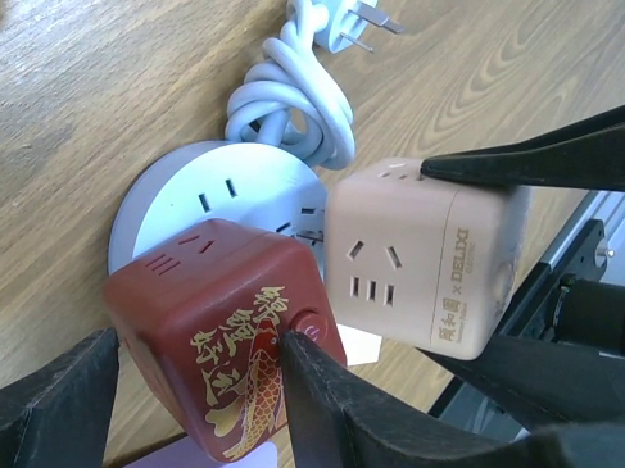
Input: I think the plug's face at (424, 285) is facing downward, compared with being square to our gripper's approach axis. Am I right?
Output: Nope
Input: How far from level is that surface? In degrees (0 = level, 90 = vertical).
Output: 75°
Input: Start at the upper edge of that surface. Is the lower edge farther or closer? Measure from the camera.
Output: Farther
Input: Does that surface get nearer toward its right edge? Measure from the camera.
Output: Yep
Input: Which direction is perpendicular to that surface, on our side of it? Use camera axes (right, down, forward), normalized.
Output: [-0.48, 0.28, -0.83]
